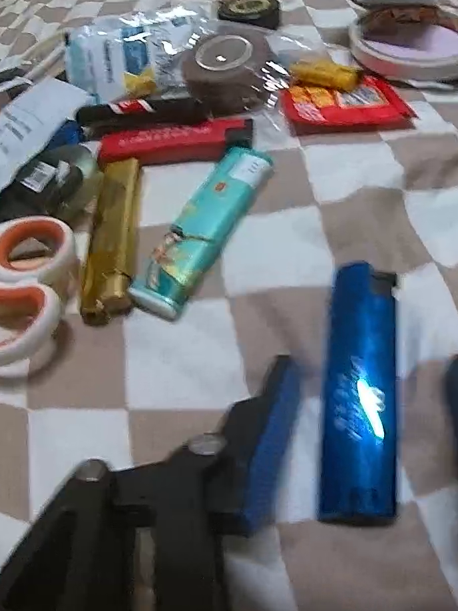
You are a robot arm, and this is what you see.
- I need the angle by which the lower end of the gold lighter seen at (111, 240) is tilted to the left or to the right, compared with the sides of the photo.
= left by 8°
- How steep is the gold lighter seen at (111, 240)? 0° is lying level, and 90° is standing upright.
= 1°
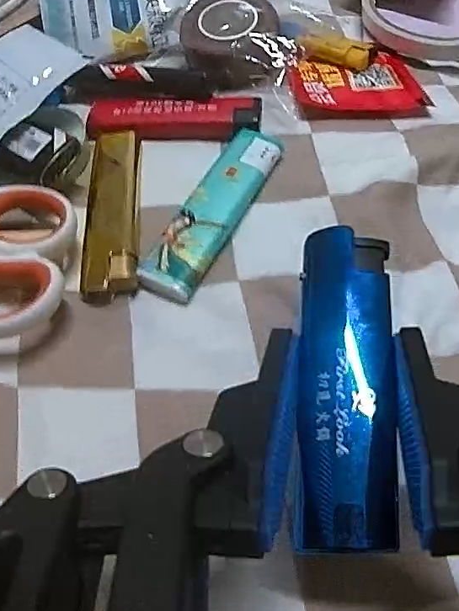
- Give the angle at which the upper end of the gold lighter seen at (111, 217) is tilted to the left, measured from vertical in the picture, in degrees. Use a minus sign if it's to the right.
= -5
